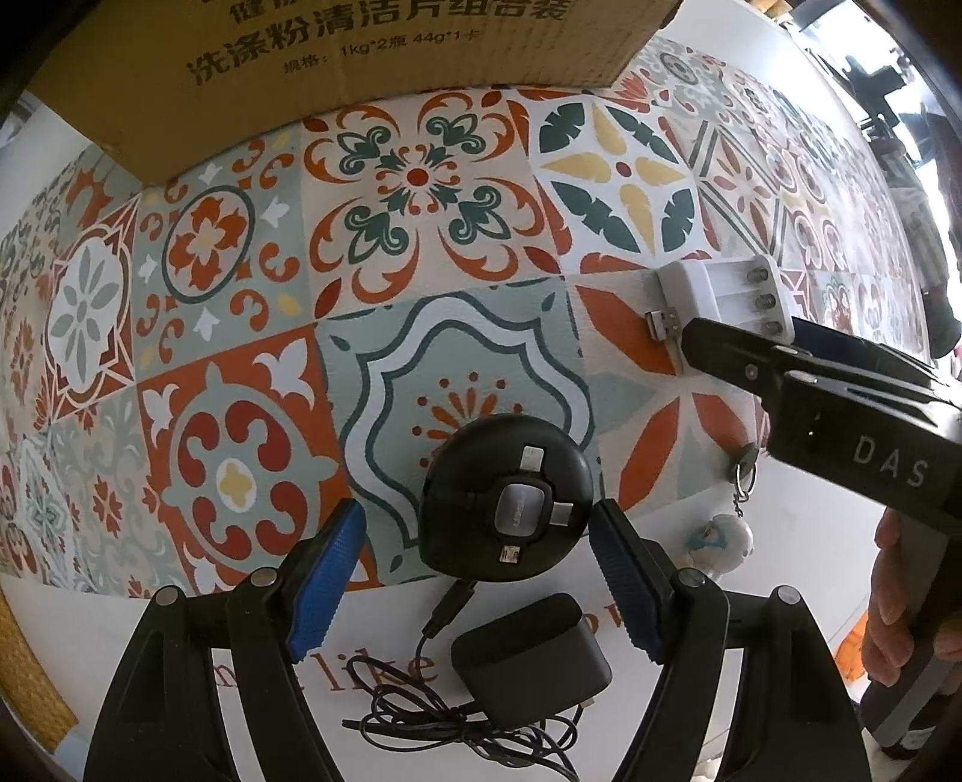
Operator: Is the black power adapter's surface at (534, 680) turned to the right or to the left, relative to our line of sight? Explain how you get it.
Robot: Normal (right, down, forward): x=0.11, y=-0.08, z=-0.99
Result: Right
